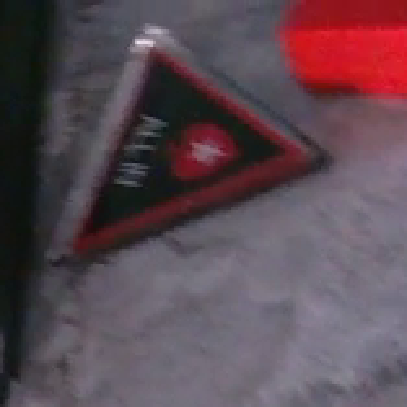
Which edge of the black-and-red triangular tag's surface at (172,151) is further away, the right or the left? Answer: left
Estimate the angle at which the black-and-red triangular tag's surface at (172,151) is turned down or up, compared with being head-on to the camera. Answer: up by 29 deg
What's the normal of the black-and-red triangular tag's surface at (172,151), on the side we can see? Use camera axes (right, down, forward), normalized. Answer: x=-0.29, y=-0.44, z=-0.85
